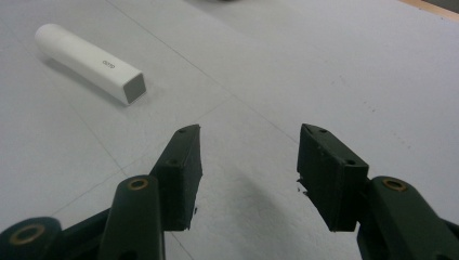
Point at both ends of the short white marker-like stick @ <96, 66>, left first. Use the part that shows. <36, 31> and <143, 94>
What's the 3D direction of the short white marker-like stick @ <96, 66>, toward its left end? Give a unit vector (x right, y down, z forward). (-0.85, -0.49, 0.22)
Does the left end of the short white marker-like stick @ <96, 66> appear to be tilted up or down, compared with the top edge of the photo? Up
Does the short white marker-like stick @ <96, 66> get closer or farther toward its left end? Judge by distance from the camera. Farther
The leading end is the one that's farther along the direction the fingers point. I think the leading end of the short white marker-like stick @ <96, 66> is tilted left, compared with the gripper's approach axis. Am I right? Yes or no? Yes
